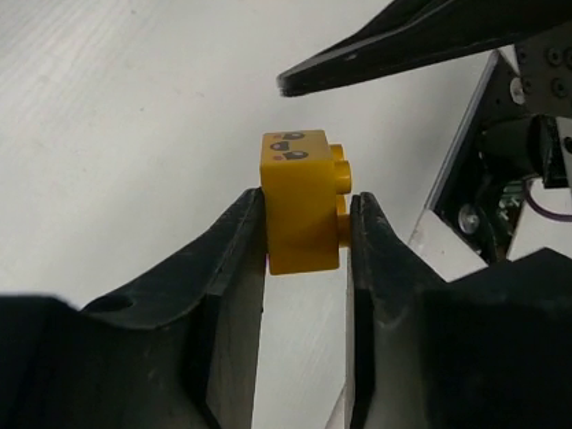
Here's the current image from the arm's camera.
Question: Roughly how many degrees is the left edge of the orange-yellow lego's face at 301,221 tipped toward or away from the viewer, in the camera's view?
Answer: away from the viewer by 1°

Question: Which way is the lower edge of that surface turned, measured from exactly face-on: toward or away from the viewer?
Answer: away from the viewer

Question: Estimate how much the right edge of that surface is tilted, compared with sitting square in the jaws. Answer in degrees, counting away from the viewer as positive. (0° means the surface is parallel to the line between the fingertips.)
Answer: 1

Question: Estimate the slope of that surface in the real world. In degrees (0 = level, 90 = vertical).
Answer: 41°

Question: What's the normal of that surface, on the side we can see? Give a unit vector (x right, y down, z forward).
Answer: x=-0.05, y=0.37, z=-0.93

